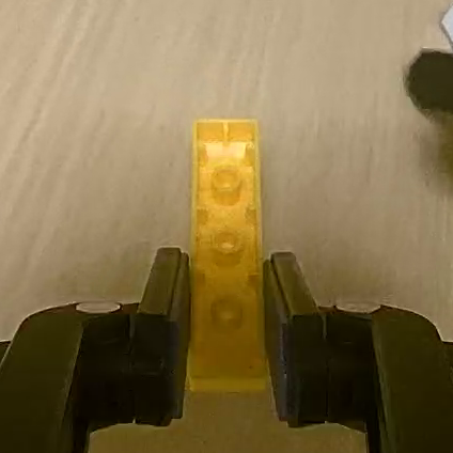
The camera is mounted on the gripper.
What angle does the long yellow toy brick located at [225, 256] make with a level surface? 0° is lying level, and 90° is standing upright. 3 degrees
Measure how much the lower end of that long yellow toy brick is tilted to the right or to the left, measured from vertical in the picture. Right by 2 degrees
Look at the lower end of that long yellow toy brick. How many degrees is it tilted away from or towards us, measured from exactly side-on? Towards by 25 degrees
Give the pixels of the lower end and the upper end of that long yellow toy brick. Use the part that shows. [229, 391] and [221, 120]
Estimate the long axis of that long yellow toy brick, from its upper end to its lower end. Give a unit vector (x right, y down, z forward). (0.03, 0.89, -0.45)
